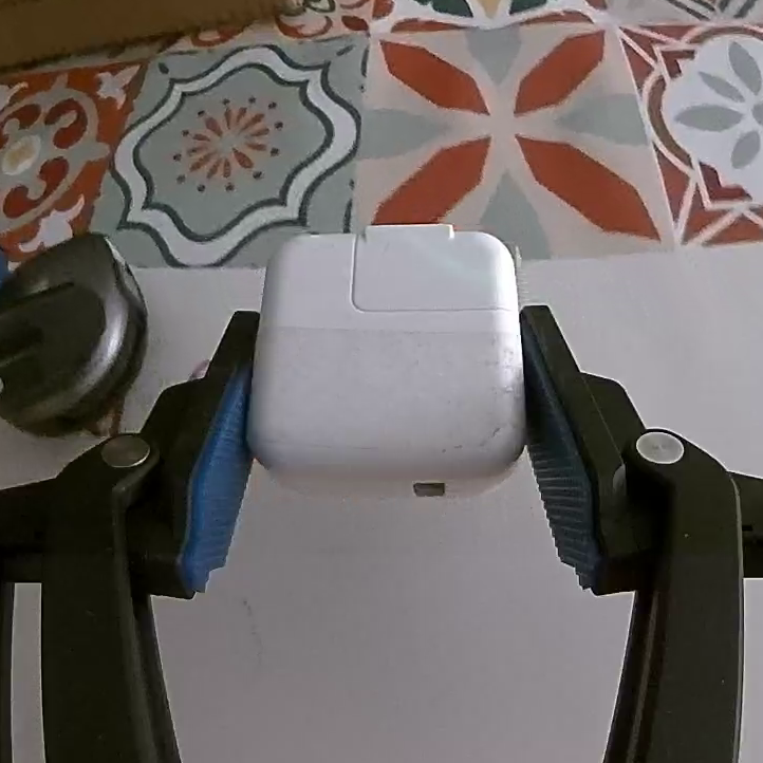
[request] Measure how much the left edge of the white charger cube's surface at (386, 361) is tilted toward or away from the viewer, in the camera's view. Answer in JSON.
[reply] {"direction": "away", "degrees": 4}
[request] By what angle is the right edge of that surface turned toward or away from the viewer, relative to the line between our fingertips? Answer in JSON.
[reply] {"direction": "toward", "degrees": 4}
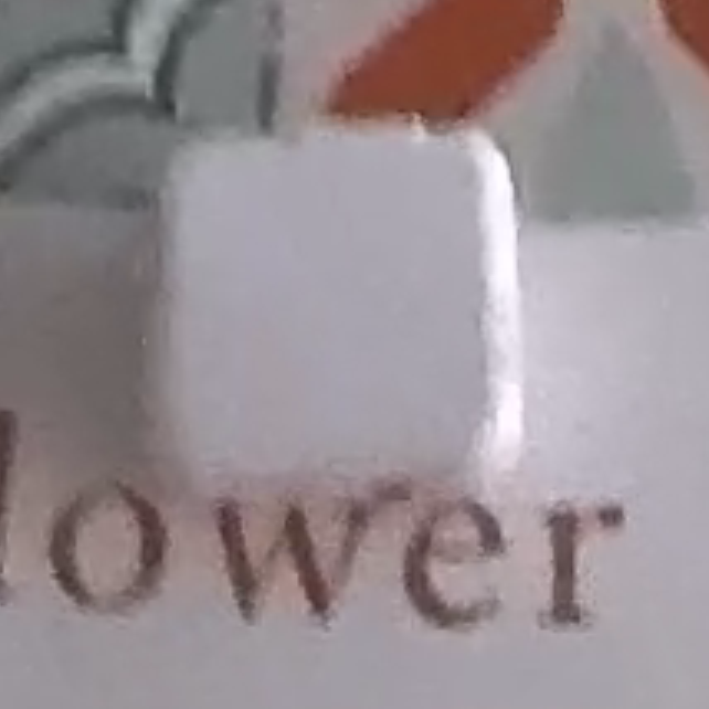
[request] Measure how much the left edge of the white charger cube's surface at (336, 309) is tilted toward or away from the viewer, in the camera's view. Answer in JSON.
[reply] {"direction": "none", "degrees": 0}
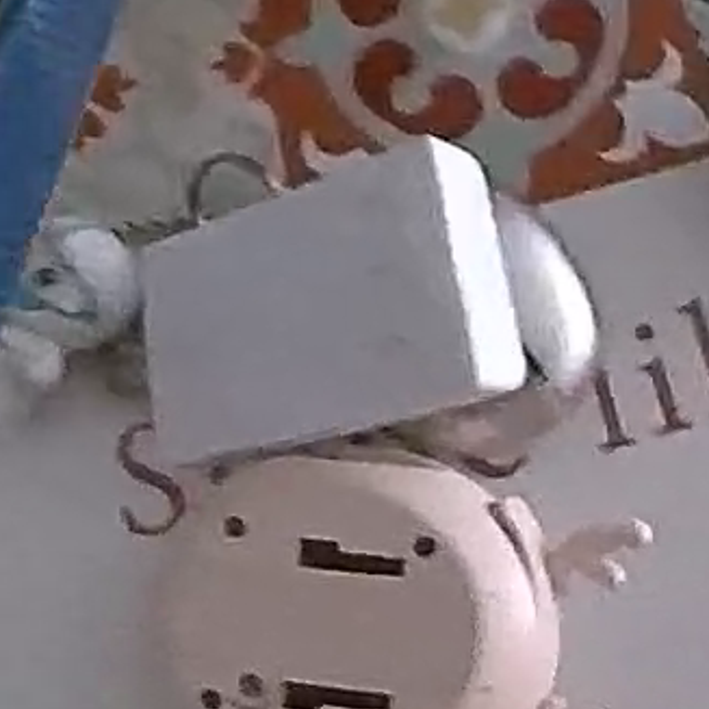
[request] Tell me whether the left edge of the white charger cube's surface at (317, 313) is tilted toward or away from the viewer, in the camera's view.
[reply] away
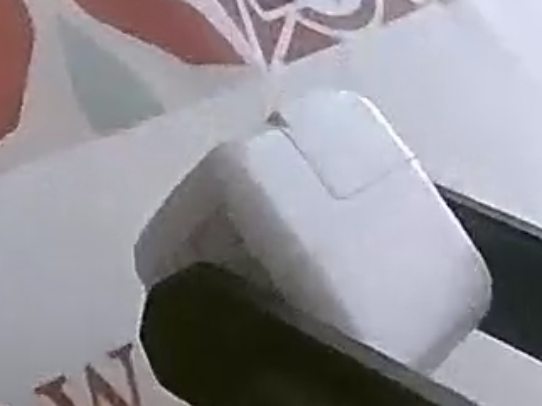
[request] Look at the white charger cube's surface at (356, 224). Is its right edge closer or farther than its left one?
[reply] farther
